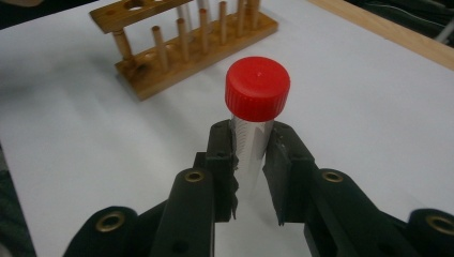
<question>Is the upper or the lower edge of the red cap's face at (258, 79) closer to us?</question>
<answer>Lower.</answer>
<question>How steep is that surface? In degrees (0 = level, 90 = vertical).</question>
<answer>4°.</answer>
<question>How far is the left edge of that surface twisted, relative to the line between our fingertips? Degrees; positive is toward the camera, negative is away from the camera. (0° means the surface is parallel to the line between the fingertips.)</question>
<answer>0</answer>
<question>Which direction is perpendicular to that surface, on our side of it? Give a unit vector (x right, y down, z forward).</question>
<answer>[0.02, -0.53, -0.85]</answer>
